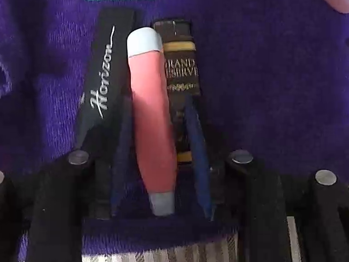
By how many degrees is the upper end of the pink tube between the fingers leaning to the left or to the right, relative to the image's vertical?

7° left

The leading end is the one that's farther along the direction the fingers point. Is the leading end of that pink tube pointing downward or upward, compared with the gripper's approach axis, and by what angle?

51° up

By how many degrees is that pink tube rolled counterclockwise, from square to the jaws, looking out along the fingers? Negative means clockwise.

9

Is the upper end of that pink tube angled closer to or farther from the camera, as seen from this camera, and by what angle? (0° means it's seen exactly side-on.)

6° farther

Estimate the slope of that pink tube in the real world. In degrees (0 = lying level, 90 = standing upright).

2°

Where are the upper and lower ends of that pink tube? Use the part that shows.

(141, 27) and (164, 215)

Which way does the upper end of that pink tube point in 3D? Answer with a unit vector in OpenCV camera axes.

[-0.14, -0.99, 0.05]

